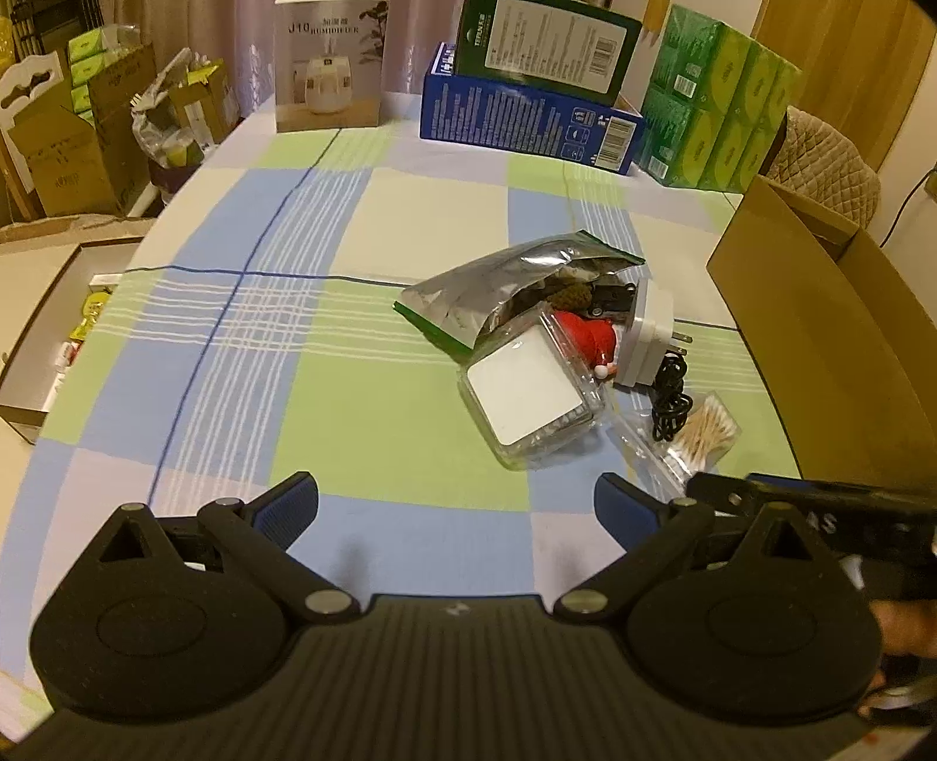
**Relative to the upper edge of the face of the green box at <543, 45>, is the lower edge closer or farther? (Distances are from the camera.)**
Farther.

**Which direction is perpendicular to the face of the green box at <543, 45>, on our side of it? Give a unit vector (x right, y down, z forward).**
[-0.01, 0.82, -0.57]

